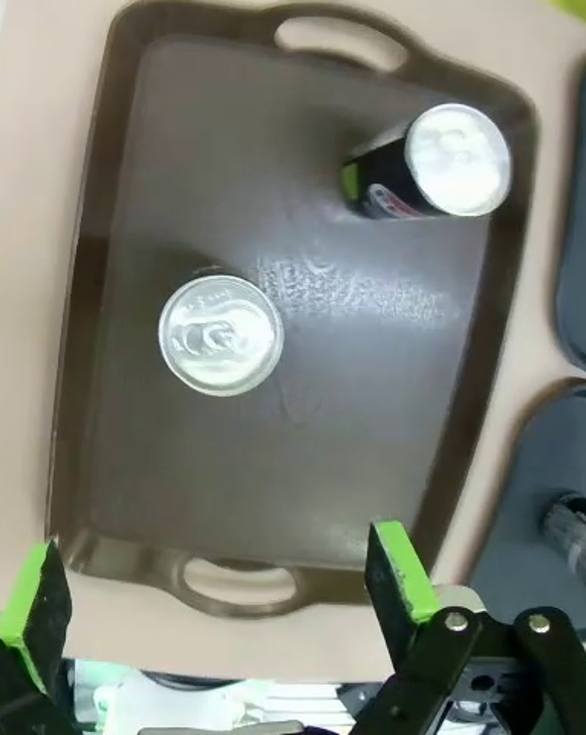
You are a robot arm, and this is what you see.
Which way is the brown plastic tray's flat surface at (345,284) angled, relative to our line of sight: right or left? Right
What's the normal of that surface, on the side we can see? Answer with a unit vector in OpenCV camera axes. x=0.16, y=0.23, z=-0.96
